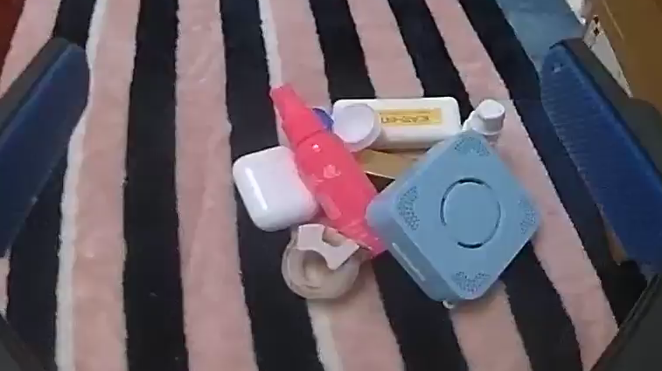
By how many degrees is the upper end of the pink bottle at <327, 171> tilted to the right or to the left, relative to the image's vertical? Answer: to the left by 28°
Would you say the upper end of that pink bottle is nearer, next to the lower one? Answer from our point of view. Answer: no
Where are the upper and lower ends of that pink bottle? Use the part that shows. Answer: <283, 84> and <374, 257>
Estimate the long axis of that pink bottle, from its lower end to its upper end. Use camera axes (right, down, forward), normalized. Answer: (-0.44, -0.88, 0.19)
